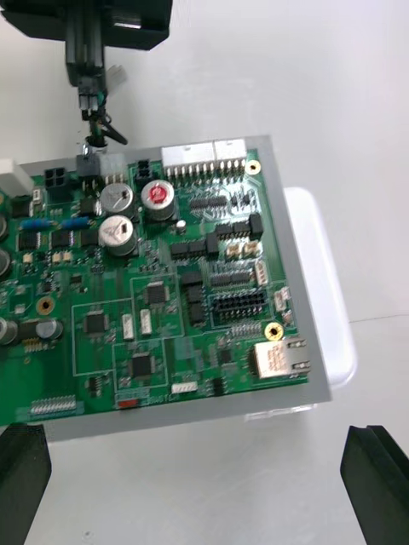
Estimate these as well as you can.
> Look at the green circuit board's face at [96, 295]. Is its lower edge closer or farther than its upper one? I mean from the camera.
closer
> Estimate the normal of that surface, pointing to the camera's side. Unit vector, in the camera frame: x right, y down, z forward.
[0.02, -0.28, -0.96]
